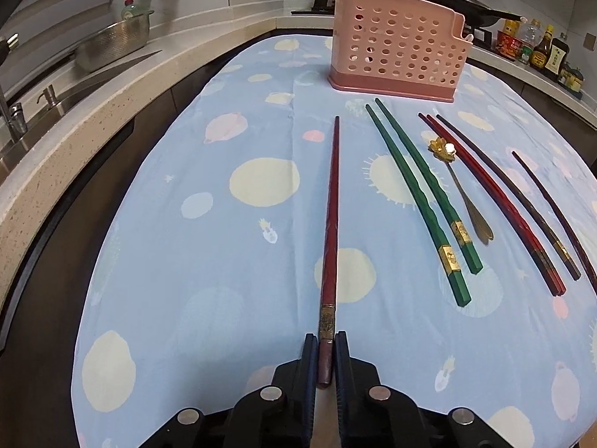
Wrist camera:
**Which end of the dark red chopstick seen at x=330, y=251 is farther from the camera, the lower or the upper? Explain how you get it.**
Ends: upper x=336, y=116; lower x=323, y=387
Axis, lower to upper (right, down, forward): [0.11, -0.74, 0.66]
Result: the upper end

